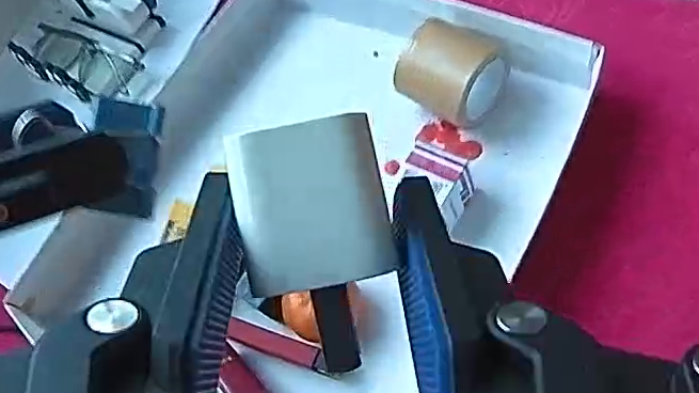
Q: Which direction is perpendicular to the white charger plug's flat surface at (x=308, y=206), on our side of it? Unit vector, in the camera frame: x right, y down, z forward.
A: x=-0.04, y=-0.15, z=-0.99
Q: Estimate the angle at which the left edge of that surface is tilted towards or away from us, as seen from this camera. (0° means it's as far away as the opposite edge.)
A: away from us by 5 degrees
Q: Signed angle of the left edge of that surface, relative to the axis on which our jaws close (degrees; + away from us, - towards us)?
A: 5
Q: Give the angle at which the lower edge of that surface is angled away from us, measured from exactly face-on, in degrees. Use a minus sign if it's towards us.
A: -8
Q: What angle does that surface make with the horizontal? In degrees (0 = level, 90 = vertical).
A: 23 degrees
